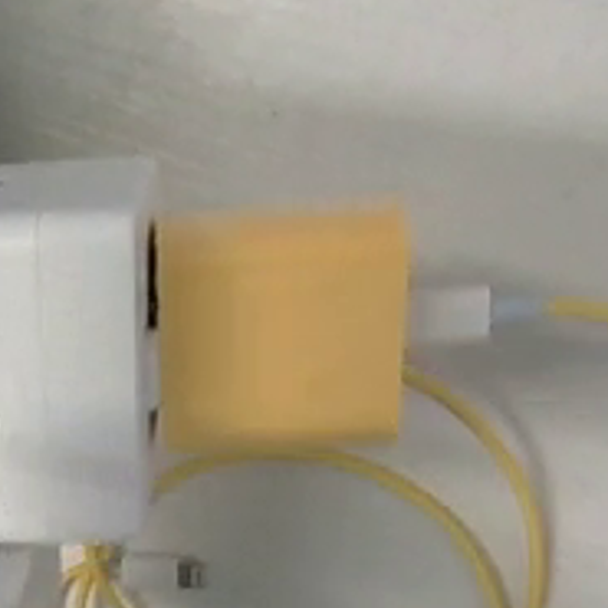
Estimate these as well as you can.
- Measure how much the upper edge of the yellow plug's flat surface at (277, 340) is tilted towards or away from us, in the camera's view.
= 6 degrees towards us.
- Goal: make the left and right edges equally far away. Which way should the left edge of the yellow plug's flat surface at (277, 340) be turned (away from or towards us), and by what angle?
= Turn it 3 degrees away from us.
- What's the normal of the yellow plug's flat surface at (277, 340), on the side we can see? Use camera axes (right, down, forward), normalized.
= x=0.07, y=0.08, z=-0.99
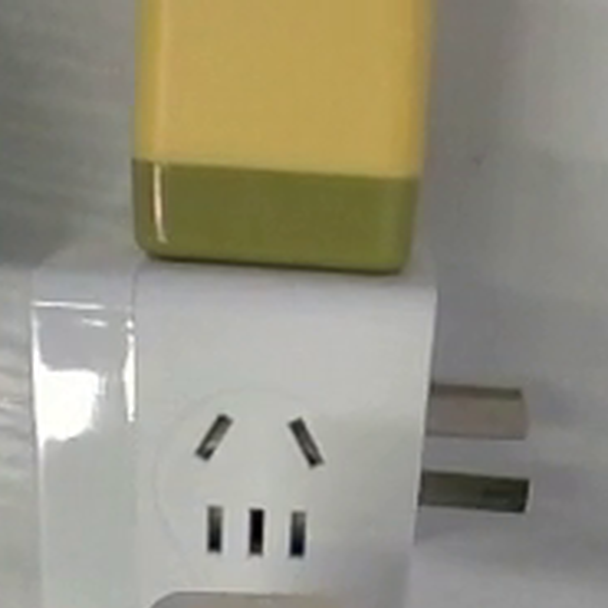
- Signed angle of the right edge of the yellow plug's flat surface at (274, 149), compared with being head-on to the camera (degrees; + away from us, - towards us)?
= -5
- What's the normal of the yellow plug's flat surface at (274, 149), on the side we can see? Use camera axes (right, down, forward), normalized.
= x=-0.07, y=0.16, z=-0.98
